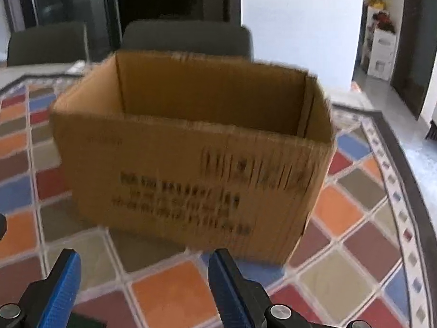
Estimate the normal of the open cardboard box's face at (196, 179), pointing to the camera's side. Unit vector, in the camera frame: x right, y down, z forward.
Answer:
[-0.19, 0.62, -0.76]
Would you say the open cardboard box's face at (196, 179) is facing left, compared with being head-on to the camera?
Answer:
yes
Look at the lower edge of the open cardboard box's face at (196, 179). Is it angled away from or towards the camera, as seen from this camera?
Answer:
away
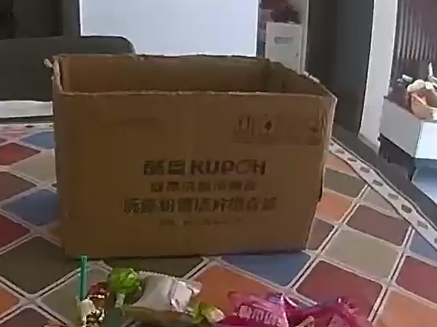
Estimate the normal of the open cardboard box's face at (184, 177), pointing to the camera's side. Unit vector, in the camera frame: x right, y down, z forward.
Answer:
[0.26, 0.42, -0.87]
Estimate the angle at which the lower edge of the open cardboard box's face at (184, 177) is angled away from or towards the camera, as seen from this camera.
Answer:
away by 27 deg
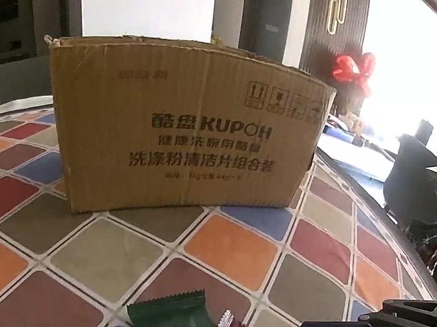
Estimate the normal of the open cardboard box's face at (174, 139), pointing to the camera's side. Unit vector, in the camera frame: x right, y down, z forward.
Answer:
[0.36, 0.50, -0.79]
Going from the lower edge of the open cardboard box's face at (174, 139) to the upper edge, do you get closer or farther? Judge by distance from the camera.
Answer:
closer
